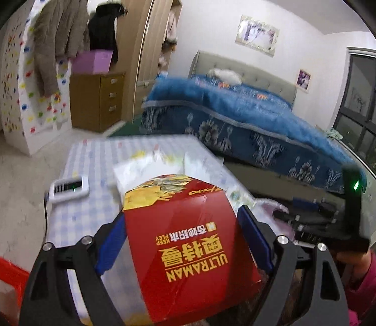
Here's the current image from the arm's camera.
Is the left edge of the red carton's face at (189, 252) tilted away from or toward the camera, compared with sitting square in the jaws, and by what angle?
Toward the camera by 4 deg
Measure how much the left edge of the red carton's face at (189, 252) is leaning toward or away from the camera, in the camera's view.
Toward the camera by 7 deg
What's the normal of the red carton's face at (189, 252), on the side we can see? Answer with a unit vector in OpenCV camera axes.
[0.11, -0.61, -0.78]
